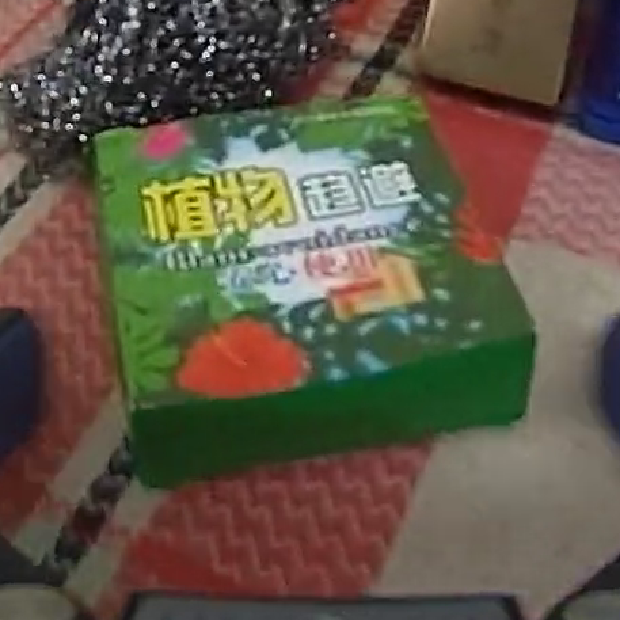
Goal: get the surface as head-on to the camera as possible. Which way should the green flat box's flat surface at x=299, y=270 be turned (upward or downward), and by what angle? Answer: turn it 43° down
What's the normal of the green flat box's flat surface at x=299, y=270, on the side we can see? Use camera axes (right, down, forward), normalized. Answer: x=0.00, y=-0.65, z=-0.76
